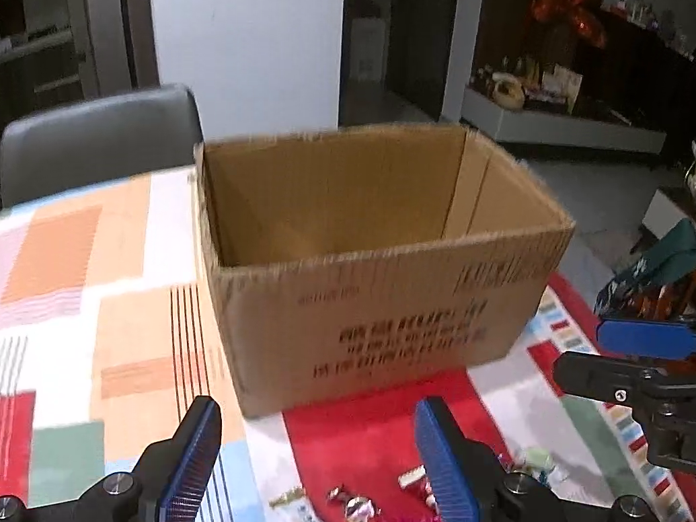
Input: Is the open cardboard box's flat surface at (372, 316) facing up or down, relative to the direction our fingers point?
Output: down
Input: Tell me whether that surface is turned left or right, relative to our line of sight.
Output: right
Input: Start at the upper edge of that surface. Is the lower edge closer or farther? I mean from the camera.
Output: farther
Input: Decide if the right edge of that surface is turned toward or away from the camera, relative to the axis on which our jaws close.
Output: away
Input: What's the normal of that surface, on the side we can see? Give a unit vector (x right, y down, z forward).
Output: (0.30, 0.66, -0.69)
